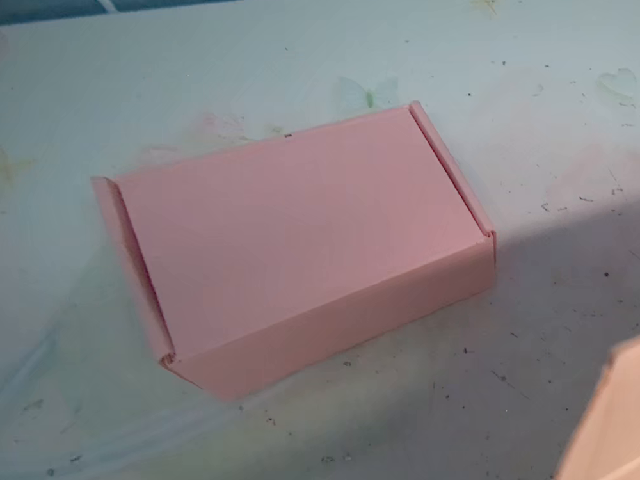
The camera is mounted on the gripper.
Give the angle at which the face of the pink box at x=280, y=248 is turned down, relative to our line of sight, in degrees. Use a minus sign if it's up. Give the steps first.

Normal (right, down, forward): [-0.28, -0.59, -0.75]
Result: -38

